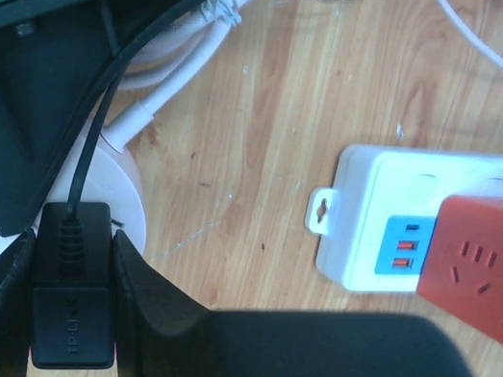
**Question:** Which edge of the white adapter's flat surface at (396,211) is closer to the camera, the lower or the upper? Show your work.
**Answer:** Normal (right, down, forward): (0.45, 0.25, -0.86)
Result: upper

